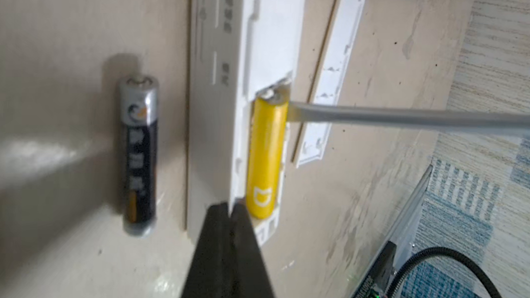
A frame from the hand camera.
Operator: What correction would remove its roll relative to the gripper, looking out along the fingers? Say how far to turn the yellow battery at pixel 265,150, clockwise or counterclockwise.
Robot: turn it counterclockwise by 3°
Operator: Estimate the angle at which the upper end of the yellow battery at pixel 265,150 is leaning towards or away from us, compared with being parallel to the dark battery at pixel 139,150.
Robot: away from us by 1°
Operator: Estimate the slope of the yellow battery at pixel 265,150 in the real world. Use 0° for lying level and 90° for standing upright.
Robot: 2°
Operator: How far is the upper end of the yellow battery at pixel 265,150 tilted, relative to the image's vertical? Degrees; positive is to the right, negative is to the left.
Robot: 5
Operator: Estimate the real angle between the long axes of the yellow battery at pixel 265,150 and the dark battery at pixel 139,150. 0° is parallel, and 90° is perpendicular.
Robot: 3°
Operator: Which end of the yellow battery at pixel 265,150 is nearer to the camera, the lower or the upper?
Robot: the upper end
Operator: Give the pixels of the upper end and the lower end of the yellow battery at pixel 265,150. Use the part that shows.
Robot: 271,82 and 258,226
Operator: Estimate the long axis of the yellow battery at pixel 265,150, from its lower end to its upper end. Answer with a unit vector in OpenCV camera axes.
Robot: (0.09, -0.84, -0.53)
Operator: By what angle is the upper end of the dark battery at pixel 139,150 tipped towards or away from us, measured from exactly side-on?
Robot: towards us by 36°
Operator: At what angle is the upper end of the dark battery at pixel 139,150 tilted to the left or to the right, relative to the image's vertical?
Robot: to the right by 2°
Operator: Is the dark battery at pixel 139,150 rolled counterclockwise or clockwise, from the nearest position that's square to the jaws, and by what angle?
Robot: clockwise by 6°
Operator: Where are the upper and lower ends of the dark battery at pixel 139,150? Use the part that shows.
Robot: 142,74 and 137,235
